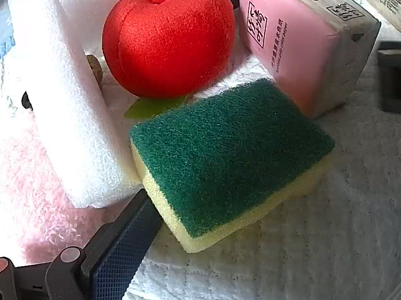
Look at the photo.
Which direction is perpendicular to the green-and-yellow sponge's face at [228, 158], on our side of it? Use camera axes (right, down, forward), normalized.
[0.09, -0.46, -0.88]
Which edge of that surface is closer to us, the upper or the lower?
The lower edge.
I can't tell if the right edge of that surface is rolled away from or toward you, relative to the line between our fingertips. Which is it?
Away from me.
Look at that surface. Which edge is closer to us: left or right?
The left edge.
